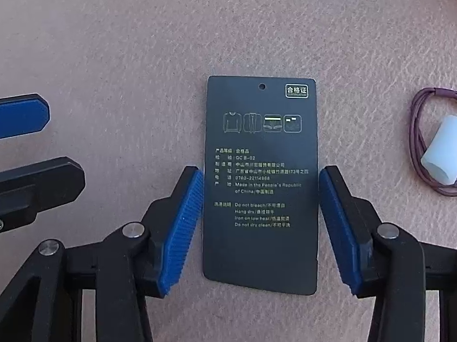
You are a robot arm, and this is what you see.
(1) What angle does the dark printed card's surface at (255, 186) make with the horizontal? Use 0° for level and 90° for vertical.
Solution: 1°
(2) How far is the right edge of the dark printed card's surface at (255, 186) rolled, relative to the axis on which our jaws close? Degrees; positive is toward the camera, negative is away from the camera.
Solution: 1
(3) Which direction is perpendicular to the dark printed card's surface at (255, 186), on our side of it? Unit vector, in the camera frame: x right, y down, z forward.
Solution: x=-0.12, y=-0.03, z=-0.99
